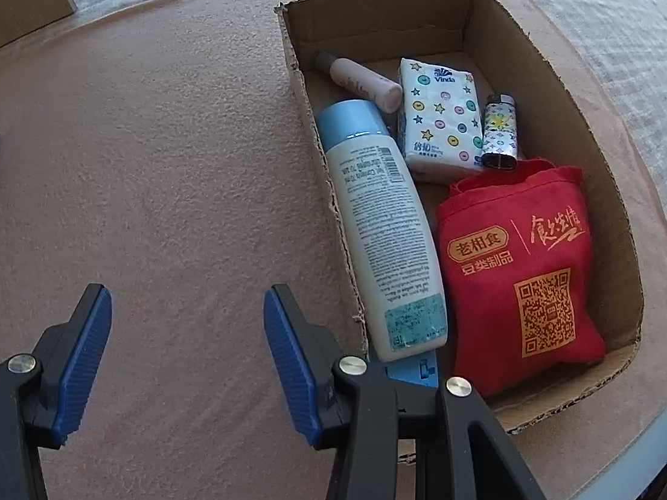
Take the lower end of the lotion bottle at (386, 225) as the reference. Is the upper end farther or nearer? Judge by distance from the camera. Farther.
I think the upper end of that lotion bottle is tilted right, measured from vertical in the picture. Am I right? No.
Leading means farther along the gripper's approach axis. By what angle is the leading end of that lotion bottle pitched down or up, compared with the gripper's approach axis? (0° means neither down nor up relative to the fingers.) 47° up.
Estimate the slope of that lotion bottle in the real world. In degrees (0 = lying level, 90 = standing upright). 1°.
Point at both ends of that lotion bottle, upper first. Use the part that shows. (343, 100) and (413, 355)
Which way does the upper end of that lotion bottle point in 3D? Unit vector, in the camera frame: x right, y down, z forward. (-0.21, -0.93, 0.29)
